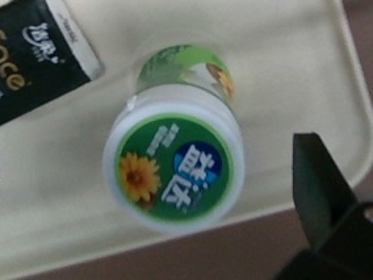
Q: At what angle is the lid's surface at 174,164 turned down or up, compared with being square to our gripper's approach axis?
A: 3° down
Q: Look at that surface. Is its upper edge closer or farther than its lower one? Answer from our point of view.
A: Closer
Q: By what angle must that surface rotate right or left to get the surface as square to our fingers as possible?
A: Turn it 1° right
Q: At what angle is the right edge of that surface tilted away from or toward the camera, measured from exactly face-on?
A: 2° toward
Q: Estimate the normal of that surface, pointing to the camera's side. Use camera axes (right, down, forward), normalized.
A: (-0.01, 0.49, -0.87)
